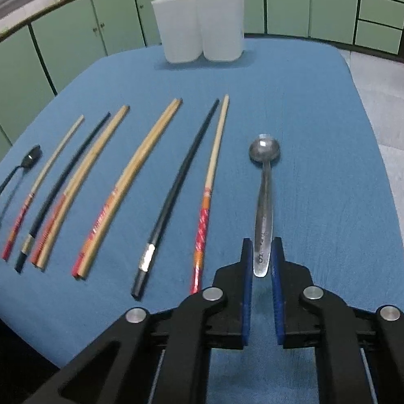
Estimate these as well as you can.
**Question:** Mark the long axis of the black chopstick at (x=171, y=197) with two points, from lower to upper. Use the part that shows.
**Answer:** (x=134, y=298) and (x=218, y=99)

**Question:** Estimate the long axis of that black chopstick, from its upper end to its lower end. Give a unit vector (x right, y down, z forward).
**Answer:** [-0.27, 0.80, -0.54]

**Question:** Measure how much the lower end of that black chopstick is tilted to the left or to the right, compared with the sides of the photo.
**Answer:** 23° to the left

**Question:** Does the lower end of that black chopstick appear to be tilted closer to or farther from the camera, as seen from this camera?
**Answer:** closer to the camera

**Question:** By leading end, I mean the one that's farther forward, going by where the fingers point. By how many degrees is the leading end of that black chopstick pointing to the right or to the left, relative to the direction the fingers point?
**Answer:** 9° to the right

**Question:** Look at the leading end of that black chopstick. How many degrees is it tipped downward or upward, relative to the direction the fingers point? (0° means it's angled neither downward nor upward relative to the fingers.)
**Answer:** 34° upward

